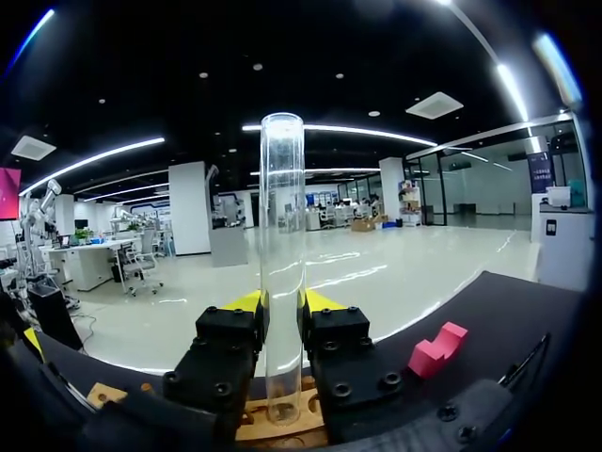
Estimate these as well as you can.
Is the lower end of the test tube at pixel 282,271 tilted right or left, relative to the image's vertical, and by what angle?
0°
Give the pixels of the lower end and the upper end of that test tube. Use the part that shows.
283,425 and 284,113
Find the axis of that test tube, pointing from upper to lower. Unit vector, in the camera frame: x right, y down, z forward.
(-0.01, 1.00, -0.03)
